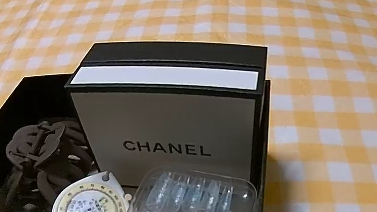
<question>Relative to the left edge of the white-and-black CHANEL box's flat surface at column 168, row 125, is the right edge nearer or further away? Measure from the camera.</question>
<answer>Nearer</answer>
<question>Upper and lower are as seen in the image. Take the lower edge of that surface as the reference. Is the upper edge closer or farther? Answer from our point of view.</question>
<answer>Closer</answer>
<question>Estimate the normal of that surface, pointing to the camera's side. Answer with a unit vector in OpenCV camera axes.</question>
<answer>x=-0.20, y=0.62, z=-0.76</answer>
